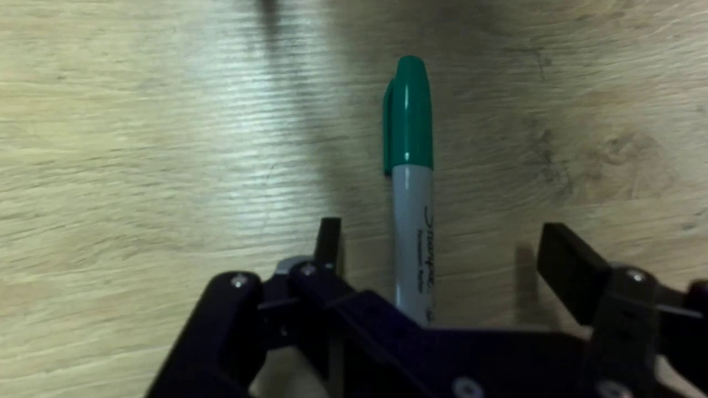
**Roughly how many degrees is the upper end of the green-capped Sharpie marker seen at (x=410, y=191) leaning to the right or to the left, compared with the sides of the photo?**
Left by 2 degrees.

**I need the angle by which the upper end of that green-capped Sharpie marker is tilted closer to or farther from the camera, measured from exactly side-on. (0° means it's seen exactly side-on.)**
Farther by 14 degrees.

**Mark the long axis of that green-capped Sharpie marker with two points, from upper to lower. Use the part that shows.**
(x=405, y=56) and (x=416, y=325)

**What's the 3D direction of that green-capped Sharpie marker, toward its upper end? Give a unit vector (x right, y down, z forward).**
[-0.01, -0.98, 0.20]

